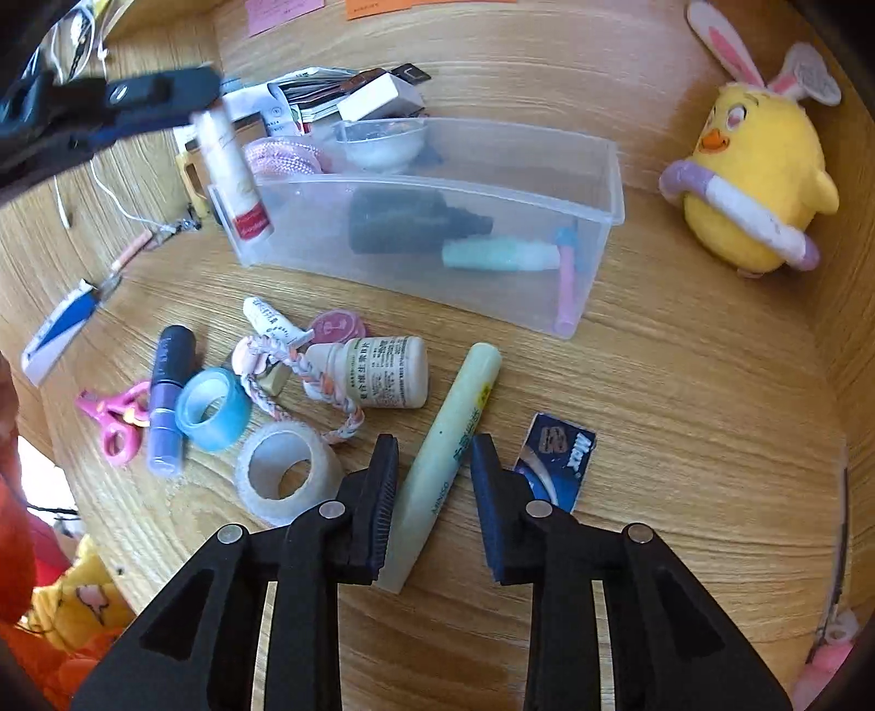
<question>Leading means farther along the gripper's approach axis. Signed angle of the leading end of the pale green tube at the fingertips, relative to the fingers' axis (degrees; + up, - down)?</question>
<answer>41</answer>
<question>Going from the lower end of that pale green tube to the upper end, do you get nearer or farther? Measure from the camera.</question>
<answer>farther</answer>
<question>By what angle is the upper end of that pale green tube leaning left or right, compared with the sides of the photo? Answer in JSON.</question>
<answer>{"direction": "right", "degrees": 23}</answer>
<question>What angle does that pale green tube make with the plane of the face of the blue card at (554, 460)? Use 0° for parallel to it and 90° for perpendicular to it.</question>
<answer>3°</answer>
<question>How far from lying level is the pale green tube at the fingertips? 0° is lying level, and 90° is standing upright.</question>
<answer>3°</answer>
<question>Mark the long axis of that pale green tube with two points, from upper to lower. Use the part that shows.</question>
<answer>(485, 342) and (383, 590)</answer>
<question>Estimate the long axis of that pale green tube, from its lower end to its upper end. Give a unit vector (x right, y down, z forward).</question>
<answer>x=0.36, y=-0.75, z=0.55</answer>
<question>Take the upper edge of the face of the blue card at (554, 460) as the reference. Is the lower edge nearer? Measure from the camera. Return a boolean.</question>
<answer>true</answer>
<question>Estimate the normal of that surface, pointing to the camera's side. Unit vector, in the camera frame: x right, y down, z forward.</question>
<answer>x=-0.06, y=-0.65, z=-0.76</answer>
